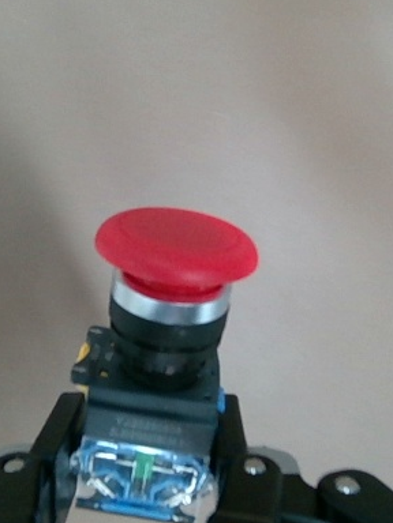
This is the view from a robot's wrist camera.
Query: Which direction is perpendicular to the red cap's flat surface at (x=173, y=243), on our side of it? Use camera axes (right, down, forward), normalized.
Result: [0.16, -0.87, -0.46]
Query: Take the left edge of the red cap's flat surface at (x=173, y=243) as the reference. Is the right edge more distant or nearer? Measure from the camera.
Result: more distant
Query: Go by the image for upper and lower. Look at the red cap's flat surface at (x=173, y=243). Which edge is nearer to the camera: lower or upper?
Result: the lower edge
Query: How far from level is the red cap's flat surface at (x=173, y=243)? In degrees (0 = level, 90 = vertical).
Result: 62°
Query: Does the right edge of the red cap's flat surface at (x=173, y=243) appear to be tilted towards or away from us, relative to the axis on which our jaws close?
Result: away from us
